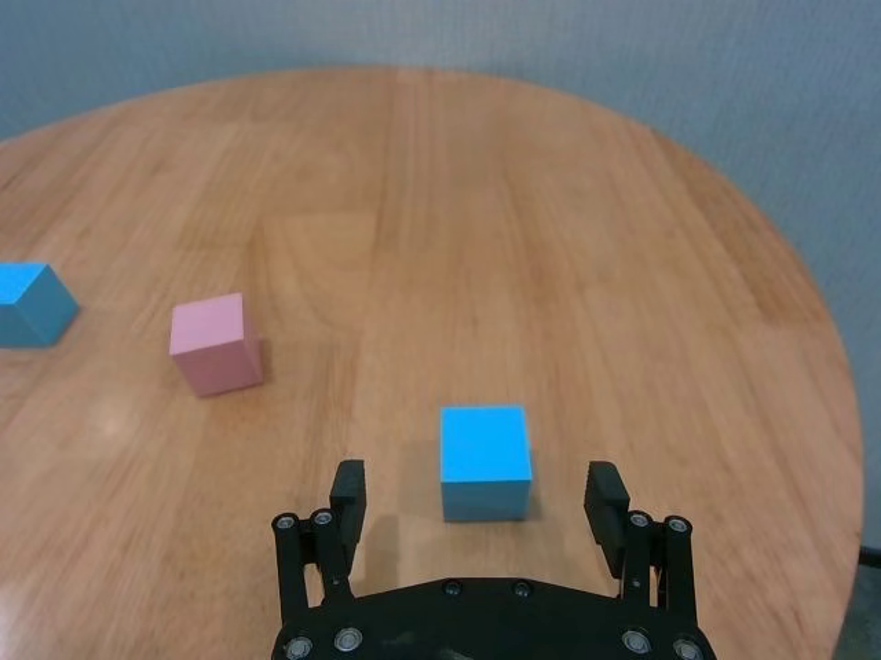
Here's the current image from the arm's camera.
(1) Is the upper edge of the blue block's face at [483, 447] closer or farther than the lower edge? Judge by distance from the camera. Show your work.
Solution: Normal (right, down, forward): x=-0.03, y=-0.68, z=-0.73
Result: farther
